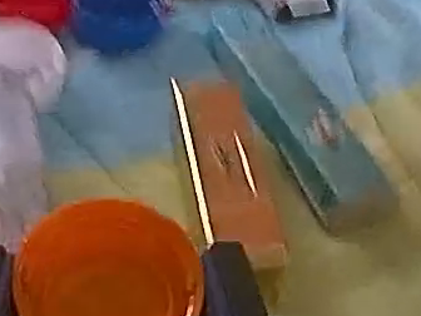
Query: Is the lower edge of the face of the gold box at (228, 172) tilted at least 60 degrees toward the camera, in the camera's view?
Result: nope
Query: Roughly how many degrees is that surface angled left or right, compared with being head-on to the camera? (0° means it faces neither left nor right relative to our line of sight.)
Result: right by 11 degrees
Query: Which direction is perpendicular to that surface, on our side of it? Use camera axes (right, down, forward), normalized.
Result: x=0.13, y=-0.68, z=-0.72
